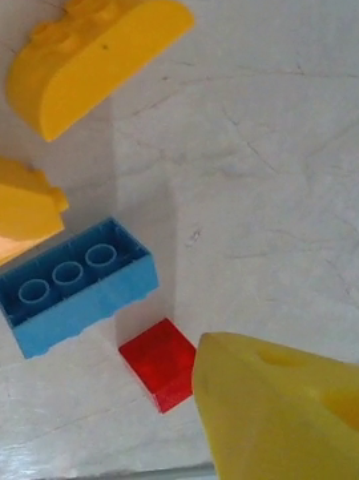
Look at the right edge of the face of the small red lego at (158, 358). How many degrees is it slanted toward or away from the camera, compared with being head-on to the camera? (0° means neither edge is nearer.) toward by 13 deg
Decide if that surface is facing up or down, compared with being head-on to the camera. up
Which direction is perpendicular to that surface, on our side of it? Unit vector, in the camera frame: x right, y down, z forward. (-0.19, -0.68, -0.71)
